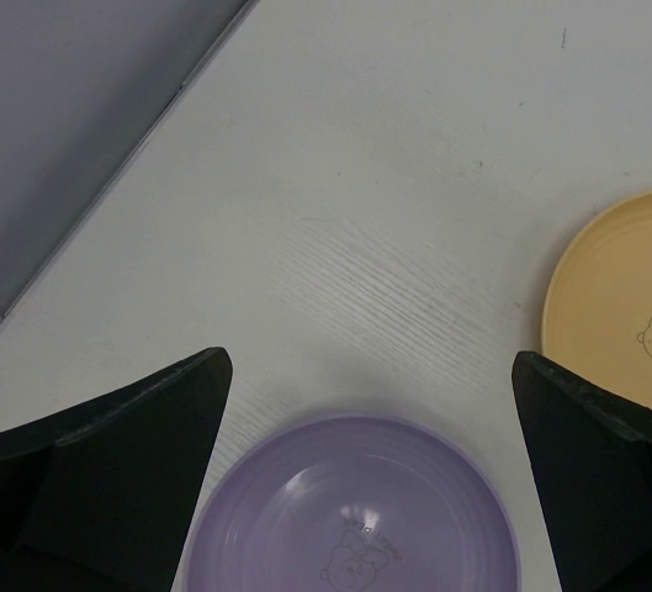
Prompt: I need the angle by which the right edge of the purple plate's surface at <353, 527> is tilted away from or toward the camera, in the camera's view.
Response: toward the camera by 1 deg

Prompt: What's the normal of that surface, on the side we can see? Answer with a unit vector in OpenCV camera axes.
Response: (-0.08, -0.04, -1.00)

